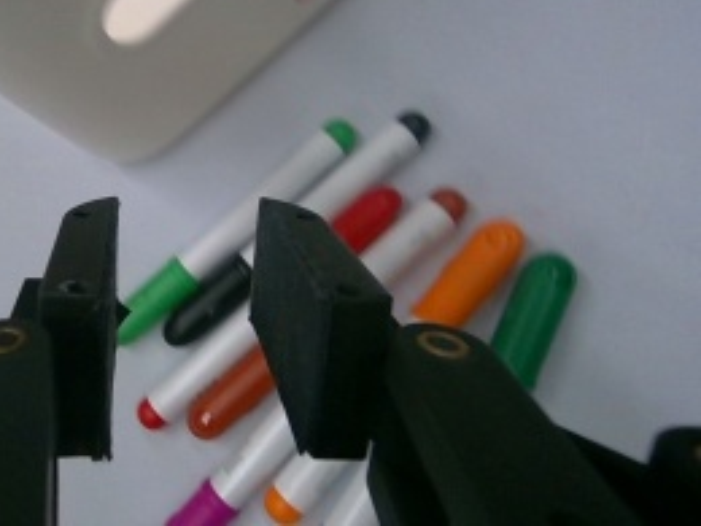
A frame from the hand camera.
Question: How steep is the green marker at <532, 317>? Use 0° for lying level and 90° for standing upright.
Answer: 3 degrees

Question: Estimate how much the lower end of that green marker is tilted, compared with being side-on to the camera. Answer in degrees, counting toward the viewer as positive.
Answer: 11

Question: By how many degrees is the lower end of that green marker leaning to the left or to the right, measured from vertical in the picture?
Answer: left by 22 degrees

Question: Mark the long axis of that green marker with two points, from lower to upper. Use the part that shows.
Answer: <507, 380> and <557, 254>

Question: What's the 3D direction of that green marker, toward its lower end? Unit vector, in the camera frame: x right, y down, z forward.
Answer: [-0.39, 0.91, -0.16]

